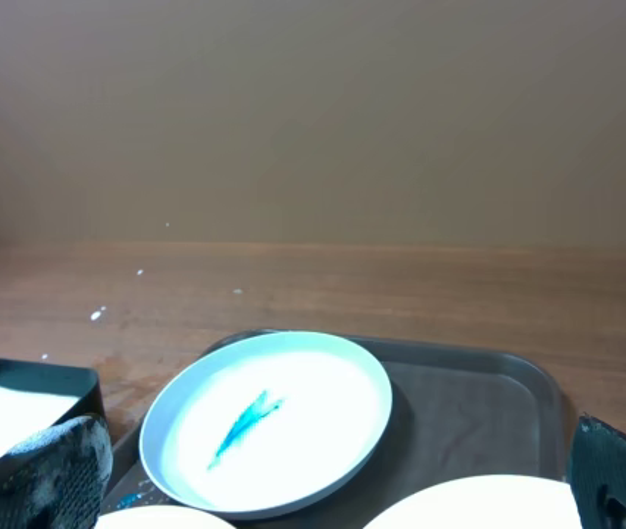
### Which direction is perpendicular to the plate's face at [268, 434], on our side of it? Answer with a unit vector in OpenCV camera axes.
x=-0.14, y=-0.89, z=-0.44

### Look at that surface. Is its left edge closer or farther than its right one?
farther

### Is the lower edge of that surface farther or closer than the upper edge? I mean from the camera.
closer

